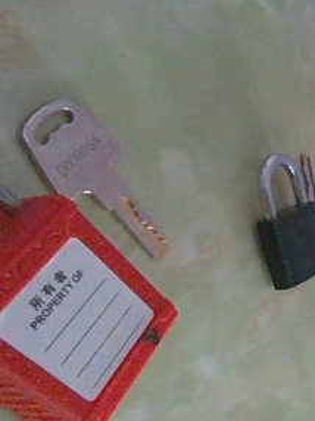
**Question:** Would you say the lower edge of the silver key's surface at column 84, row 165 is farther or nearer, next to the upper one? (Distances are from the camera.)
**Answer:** Nearer

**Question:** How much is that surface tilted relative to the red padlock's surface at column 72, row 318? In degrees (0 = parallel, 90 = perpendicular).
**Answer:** 1 degree

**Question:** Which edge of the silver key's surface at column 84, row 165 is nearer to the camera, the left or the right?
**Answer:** Left

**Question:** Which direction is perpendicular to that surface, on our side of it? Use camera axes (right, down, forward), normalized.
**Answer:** x=0.68, y=-0.09, z=-0.73

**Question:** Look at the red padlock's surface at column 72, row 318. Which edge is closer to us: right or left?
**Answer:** Left

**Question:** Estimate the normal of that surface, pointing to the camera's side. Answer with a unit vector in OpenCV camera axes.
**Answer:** x=0.67, y=-0.09, z=-0.74

